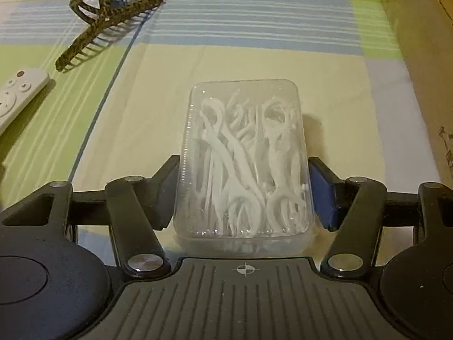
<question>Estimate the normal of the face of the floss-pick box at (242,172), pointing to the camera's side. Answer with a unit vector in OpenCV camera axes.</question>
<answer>(-0.13, -0.52, -0.84)</answer>
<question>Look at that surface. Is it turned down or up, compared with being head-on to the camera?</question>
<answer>Up</answer>
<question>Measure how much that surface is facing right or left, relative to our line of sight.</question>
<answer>Left by 7 degrees</answer>
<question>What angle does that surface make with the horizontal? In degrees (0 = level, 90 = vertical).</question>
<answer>3 degrees</answer>
